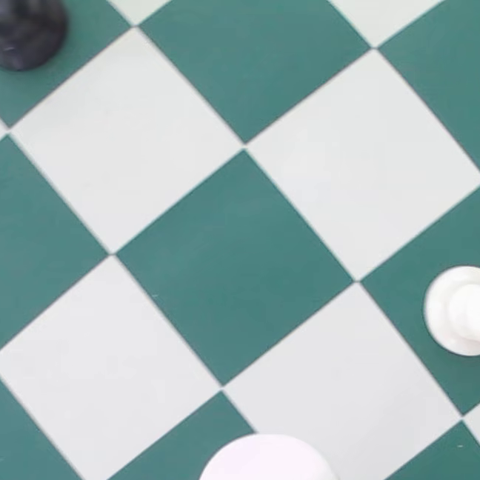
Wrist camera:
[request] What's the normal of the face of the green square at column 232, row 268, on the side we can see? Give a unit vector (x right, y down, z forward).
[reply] x=-0.05, y=-0.03, z=-1.00
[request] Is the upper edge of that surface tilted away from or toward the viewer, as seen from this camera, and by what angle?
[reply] 0°
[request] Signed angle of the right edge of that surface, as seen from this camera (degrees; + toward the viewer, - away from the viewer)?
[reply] 3
